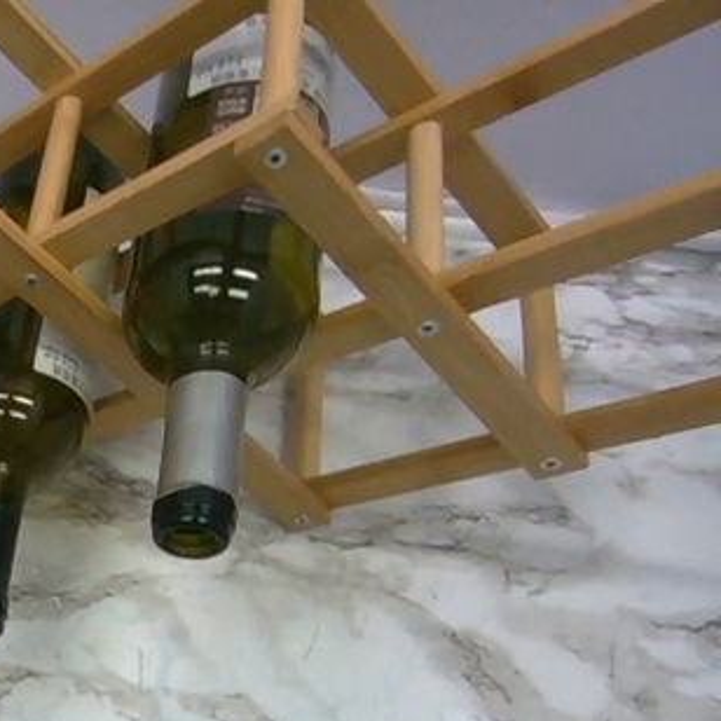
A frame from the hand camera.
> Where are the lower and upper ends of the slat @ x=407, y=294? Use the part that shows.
x=565, y=474 and x=258, y=127
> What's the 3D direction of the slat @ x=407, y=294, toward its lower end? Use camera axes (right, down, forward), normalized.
x=0.48, y=0.57, z=0.67
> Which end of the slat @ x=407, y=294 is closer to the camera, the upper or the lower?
Upper
